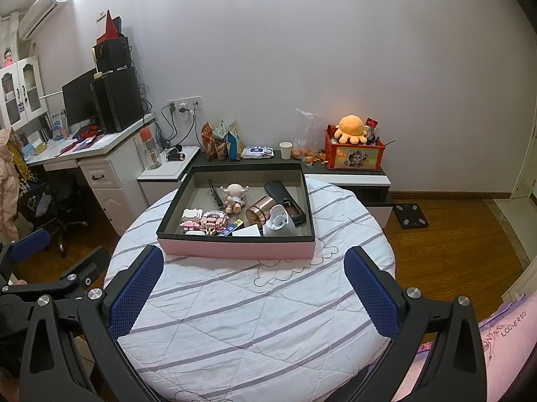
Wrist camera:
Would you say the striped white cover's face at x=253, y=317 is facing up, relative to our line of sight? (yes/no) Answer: Yes.
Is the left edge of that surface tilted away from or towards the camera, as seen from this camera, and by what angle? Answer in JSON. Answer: {"direction": "away", "degrees": 5}
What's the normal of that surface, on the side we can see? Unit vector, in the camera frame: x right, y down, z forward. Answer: x=-0.05, y=-0.78, z=-0.63
